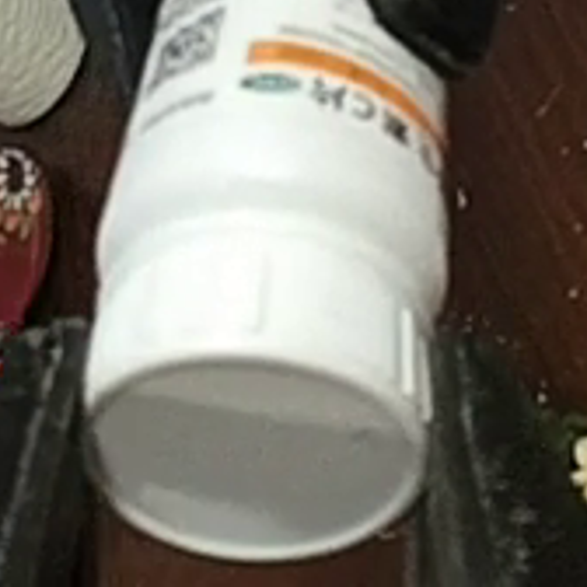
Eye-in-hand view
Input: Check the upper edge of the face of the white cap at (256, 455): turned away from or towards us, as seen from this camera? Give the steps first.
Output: Normal (right, down, forward): [-0.05, 0.64, -0.77]
Result: Towards us
